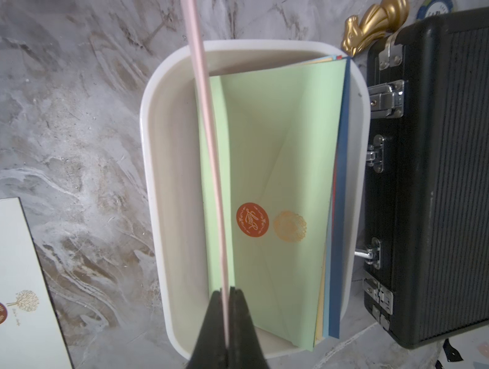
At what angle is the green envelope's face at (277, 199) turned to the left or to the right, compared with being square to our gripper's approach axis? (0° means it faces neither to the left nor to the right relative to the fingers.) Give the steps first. Normal (right, down, forward): (-0.37, 0.28, -0.89)
Fingers: (-0.06, -0.45, 0.89)
Result: 26° to the left.
